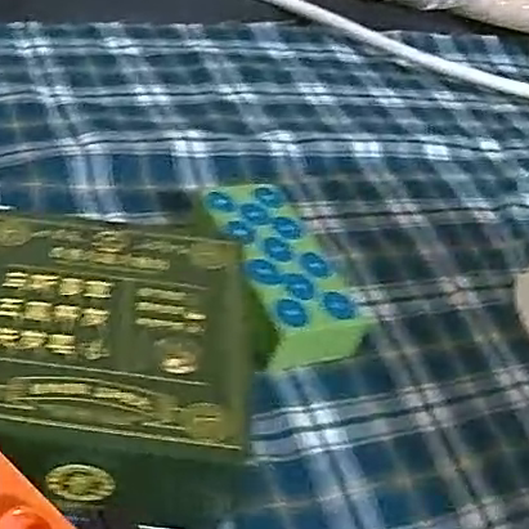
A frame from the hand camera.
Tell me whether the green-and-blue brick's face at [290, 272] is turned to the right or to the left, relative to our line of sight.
to the right
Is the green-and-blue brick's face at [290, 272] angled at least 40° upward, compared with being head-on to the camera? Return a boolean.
true
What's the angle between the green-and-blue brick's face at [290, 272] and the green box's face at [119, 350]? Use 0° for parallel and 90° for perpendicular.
3°
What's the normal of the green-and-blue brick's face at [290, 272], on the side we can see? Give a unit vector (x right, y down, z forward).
(0.27, -0.73, -0.62)
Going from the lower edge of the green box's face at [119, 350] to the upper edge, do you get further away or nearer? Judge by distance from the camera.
further away
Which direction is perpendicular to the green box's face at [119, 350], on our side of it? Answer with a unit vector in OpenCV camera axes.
(0.22, -0.73, -0.65)
